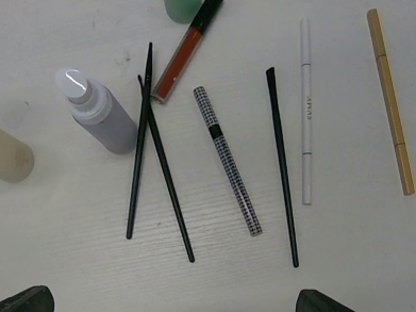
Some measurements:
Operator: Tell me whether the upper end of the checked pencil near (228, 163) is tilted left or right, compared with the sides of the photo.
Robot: Left.
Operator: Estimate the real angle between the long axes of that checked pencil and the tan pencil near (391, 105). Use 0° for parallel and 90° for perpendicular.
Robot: 12°.
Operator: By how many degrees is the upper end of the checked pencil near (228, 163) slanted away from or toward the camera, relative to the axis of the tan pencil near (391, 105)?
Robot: 1° toward the camera.
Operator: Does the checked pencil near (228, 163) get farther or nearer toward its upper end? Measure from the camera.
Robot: Farther.
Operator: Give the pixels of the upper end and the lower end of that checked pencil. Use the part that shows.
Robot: (197, 87) and (257, 235)
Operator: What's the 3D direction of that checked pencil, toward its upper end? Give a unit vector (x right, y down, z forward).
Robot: [-0.37, -0.89, 0.29]
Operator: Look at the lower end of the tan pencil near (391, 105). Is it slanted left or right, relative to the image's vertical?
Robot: Right.
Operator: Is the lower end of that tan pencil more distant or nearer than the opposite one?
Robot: Nearer.
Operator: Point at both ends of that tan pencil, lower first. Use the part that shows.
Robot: (410, 195) and (371, 9)
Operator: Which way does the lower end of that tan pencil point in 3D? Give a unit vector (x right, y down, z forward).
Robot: [0.16, 0.94, -0.29]
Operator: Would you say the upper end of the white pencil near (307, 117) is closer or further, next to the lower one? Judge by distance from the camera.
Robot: Further.
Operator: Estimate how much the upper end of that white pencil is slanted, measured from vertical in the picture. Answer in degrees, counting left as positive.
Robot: 1
